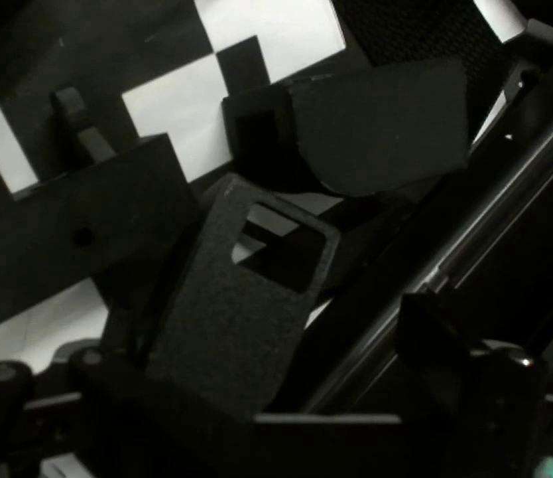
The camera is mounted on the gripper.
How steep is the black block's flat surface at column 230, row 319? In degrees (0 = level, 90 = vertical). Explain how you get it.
Normal (right, down, forward): [0.47, 0.03, -0.88]
Up: [0.54, 0.19, -0.82]
Result: 10 degrees
